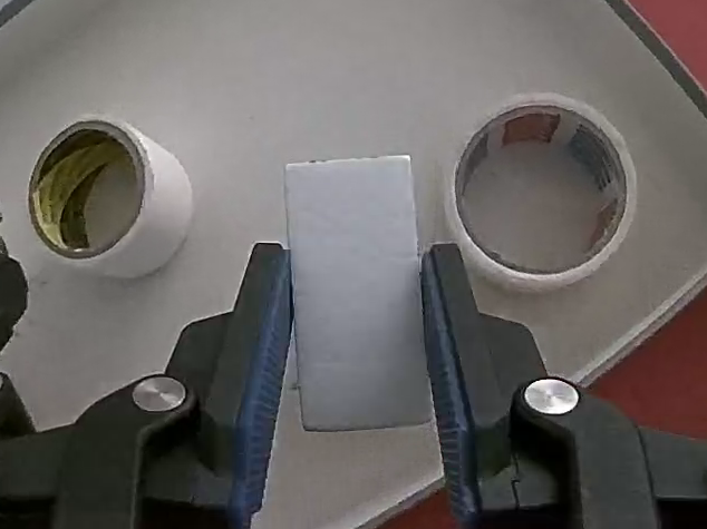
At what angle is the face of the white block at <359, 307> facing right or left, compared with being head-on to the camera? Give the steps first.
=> Normal (right, down, forward): [-0.01, 0.00, -1.00]
Result: 0°
